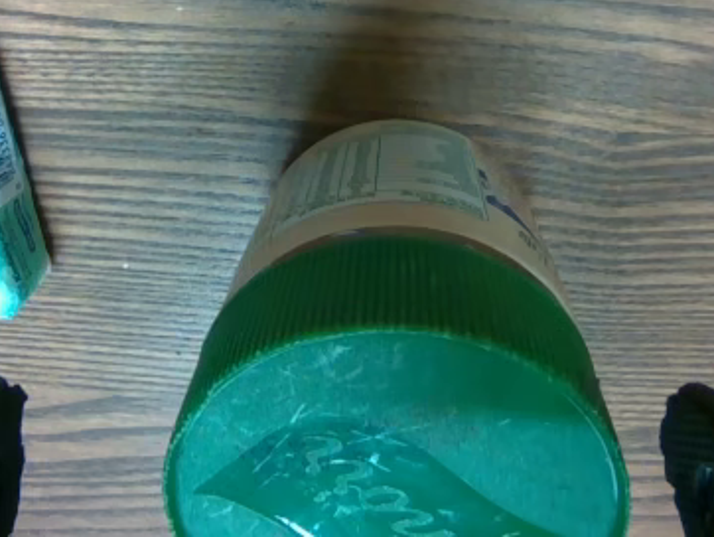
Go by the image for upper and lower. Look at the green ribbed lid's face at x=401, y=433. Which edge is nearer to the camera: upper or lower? upper
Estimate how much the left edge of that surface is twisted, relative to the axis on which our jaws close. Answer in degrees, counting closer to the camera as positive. -4
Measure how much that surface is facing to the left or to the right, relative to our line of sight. left by 1°
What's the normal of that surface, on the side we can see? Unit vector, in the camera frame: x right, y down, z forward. [-0.08, 0.36, -0.93]
